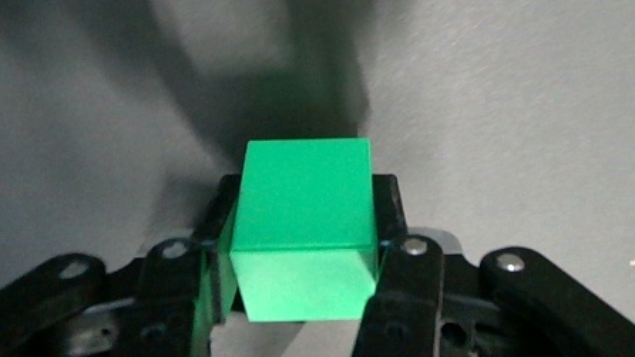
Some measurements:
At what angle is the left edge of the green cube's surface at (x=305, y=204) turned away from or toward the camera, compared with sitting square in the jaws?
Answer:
1 deg toward.
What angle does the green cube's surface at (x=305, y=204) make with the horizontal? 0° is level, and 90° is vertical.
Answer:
87 deg.
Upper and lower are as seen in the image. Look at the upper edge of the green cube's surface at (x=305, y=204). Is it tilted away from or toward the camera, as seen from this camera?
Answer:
Away.
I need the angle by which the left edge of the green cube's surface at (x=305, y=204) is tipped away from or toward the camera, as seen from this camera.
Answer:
3 deg away.
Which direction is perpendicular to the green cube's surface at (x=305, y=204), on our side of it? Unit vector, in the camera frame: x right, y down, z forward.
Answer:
x=-0.03, y=-0.61, z=-0.79
